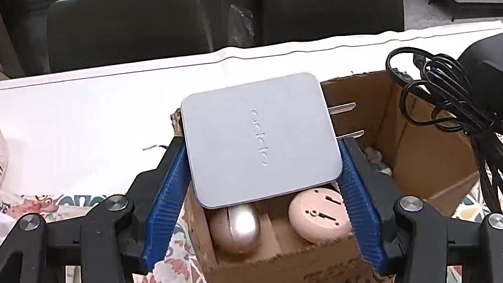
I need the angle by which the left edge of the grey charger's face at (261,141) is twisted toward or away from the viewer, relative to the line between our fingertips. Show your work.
Normal (right, down, forward): [-0.03, -0.19, -0.98]
Line between the fingertips: [1.00, 0.01, -0.02]
Result: 1 degree away from the viewer

